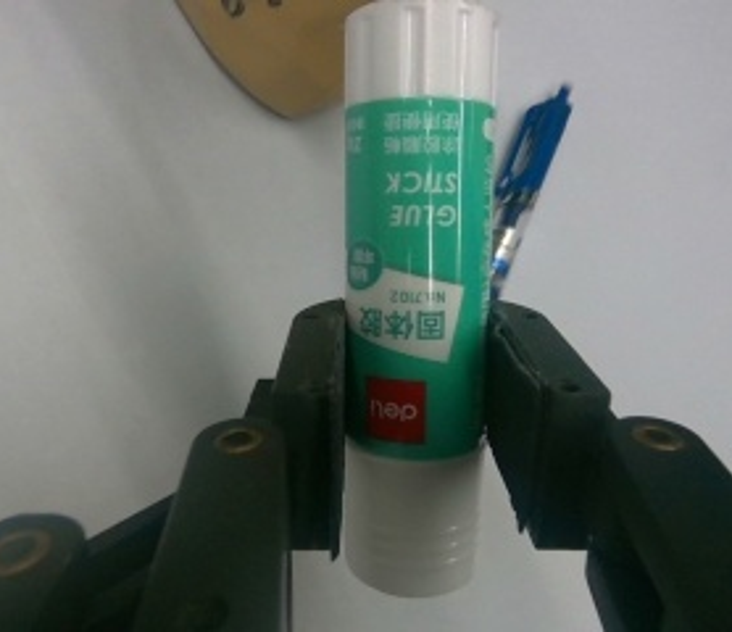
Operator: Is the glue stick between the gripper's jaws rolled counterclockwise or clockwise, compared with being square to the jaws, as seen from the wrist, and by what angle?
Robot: clockwise by 1°
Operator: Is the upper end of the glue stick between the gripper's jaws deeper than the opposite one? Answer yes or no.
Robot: no
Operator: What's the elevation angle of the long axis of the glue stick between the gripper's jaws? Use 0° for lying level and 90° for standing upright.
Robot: 21°
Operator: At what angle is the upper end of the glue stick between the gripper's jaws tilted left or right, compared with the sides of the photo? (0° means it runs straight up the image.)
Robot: right by 2°
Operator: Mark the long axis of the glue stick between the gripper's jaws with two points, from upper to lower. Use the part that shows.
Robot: (426, 0) and (404, 596)
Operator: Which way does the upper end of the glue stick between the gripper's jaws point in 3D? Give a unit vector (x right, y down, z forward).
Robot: [0.02, -0.98, -0.20]
